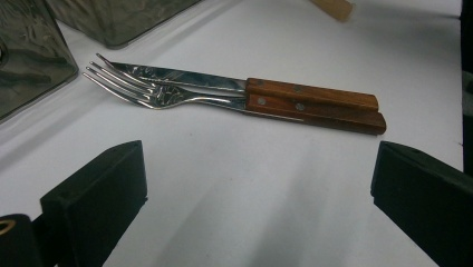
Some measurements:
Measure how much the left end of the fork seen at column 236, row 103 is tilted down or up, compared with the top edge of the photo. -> Up by 8°.
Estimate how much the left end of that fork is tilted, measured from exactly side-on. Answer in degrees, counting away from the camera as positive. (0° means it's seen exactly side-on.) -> 4
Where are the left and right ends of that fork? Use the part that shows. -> column 82, row 82 and column 386, row 123
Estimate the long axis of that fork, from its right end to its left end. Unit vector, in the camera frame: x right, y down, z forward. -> [-0.99, -0.14, 0.03]
